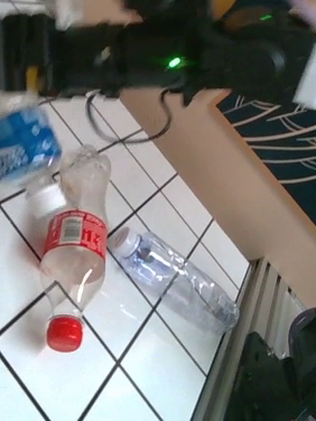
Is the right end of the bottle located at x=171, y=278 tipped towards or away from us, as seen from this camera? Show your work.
Ends: right x=233, y=327; left x=114, y=232
Axis, left to right (right, down, forward): (0.70, 0.59, 0.42)
Result: Away.
